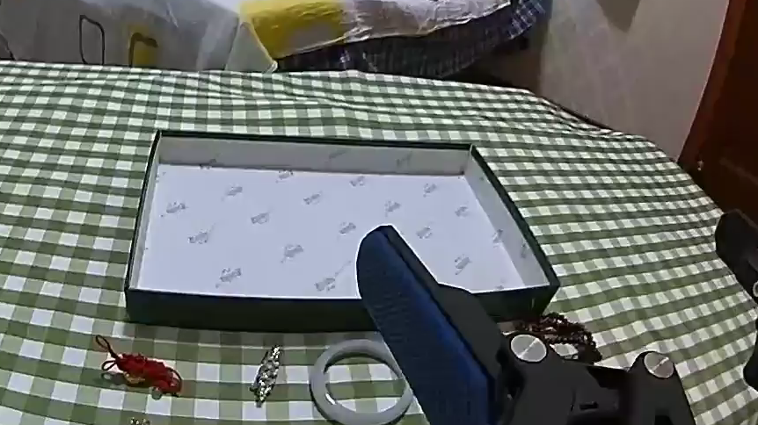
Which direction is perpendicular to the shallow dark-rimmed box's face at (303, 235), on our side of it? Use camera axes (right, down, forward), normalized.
[0.24, -0.78, -0.58]
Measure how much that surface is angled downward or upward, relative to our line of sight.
49° up.
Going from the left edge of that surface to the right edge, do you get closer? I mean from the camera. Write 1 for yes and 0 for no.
0
